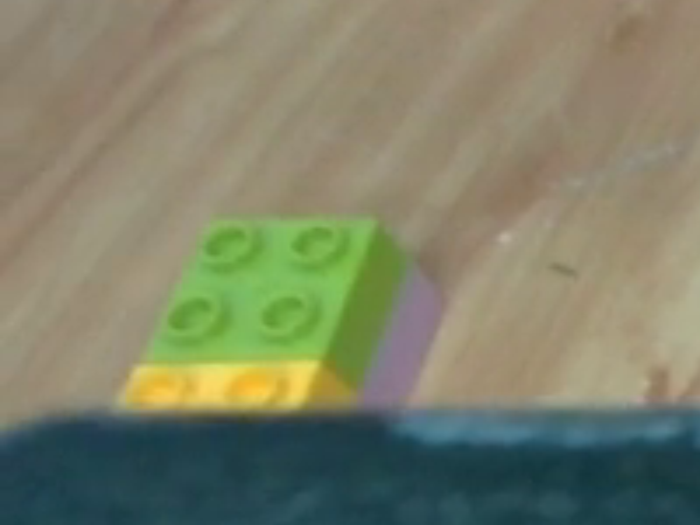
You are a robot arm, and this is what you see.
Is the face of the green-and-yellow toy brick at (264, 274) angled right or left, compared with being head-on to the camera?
left
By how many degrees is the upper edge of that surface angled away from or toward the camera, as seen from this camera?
away from the camera by 32 degrees
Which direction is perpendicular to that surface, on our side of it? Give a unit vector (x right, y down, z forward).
x=-0.34, y=-0.50, z=-0.80
